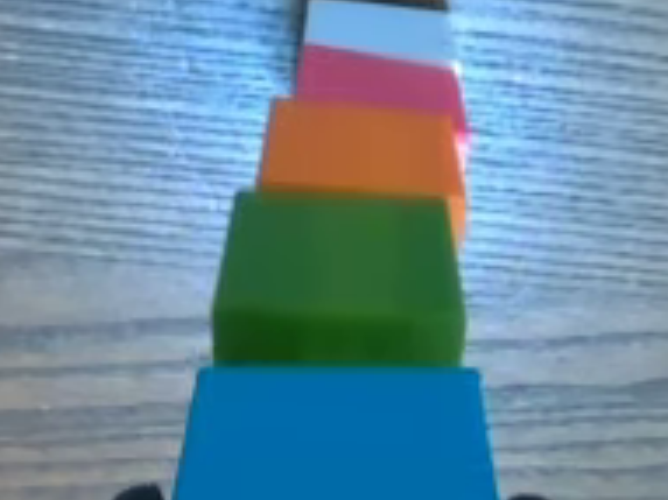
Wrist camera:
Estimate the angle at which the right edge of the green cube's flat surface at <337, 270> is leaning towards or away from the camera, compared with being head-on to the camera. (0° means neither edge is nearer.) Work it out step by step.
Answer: Normal (right, down, forward): (0.04, -0.78, -0.62)
Result: away by 4°
